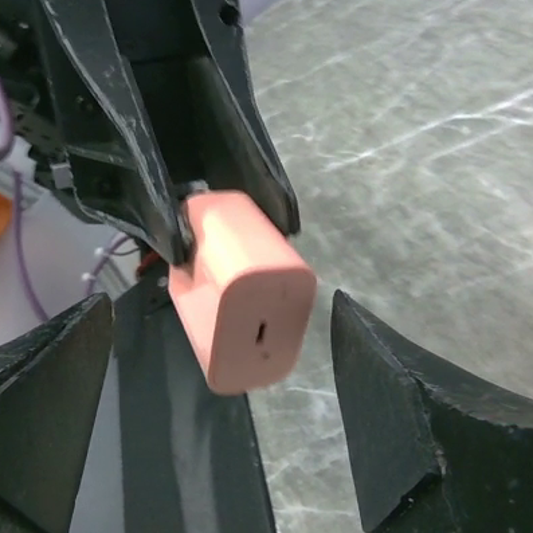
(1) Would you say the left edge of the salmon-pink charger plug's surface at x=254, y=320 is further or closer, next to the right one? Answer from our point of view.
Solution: Closer
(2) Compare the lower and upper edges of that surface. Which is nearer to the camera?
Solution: Upper
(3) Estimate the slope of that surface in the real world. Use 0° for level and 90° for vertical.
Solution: 87°
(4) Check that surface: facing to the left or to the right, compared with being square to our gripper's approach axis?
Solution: Right
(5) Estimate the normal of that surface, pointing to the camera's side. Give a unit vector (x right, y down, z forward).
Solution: (0.37, 0.54, -0.75)
